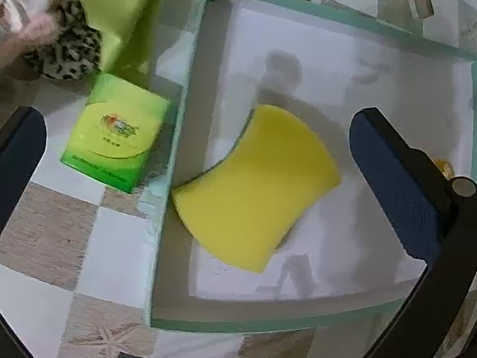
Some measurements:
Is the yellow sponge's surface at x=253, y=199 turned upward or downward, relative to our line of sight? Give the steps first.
Normal (right, down, forward): [0.30, 0.15, -0.94]
Result: downward
